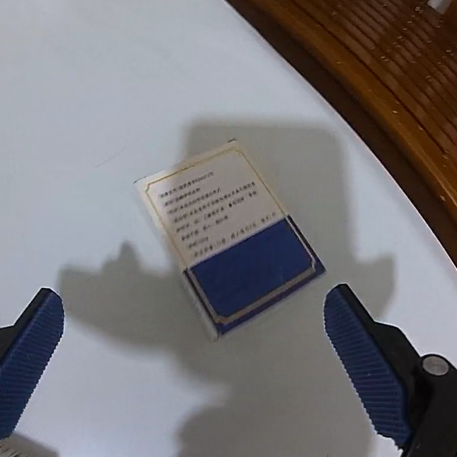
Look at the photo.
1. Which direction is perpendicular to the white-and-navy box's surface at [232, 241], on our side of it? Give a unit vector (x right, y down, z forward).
x=0.14, y=-0.37, z=-0.92
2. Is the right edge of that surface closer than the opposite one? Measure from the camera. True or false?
False.
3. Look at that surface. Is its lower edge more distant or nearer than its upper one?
Nearer.
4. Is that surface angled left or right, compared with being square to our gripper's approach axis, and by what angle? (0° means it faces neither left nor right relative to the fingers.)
5 deg right.
